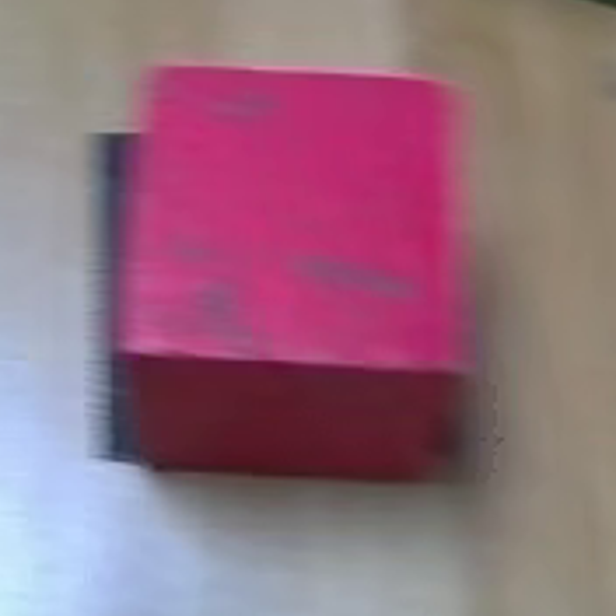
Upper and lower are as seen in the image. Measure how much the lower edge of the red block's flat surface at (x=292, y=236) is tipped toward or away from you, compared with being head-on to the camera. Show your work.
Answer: Normal (right, down, forward): x=0.05, y=-0.43, z=-0.90
Result: toward me by 28 degrees
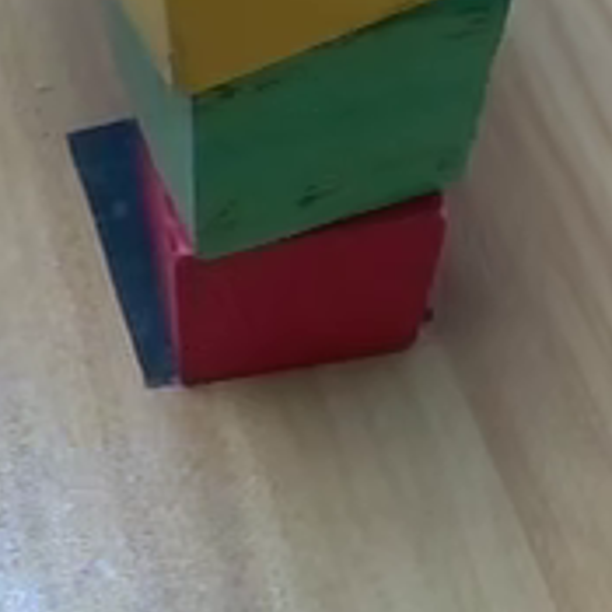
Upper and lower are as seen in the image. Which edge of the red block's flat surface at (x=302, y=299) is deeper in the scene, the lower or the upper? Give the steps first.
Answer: Normal (right, down, forward): x=0.22, y=0.84, z=-0.49
Result: the lower edge
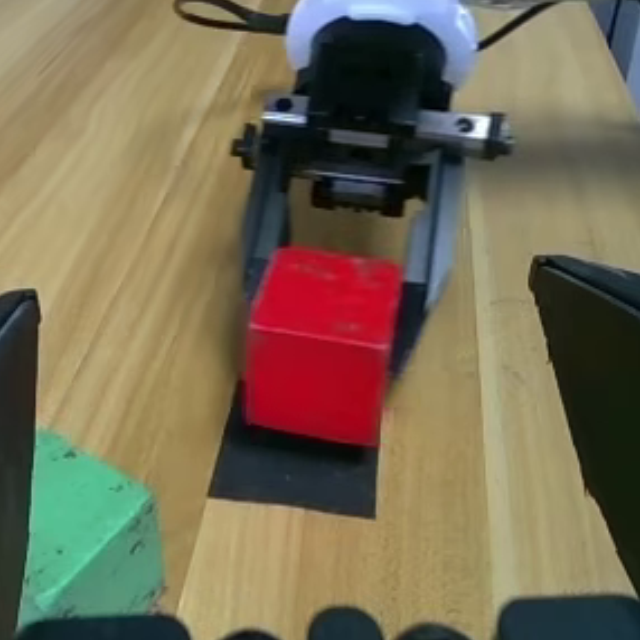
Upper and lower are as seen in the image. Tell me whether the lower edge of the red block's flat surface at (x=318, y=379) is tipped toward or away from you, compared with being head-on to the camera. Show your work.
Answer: Normal (right, down, forward): x=-0.16, y=0.59, z=-0.79
Result: away from me
